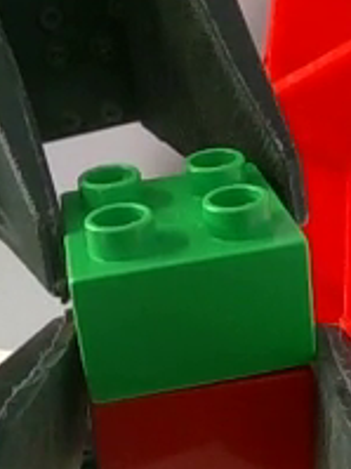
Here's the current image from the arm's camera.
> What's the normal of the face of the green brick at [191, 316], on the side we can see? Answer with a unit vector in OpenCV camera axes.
(0.08, 0.39, -0.92)
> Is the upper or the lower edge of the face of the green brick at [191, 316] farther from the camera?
the lower edge
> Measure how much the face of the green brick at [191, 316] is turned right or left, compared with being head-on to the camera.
right by 6 deg
